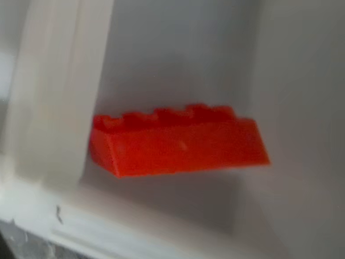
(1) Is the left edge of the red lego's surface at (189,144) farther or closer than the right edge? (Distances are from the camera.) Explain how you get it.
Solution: Normal (right, down, forward): [0.48, 0.07, -0.87]
Result: Closer
